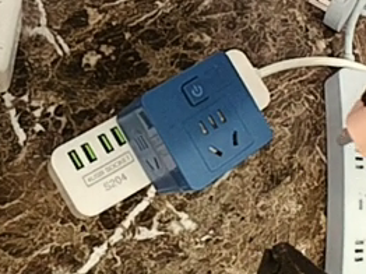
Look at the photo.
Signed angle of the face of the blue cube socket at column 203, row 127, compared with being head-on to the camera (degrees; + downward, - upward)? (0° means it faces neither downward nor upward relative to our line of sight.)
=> -9
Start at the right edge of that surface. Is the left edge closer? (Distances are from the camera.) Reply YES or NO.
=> YES
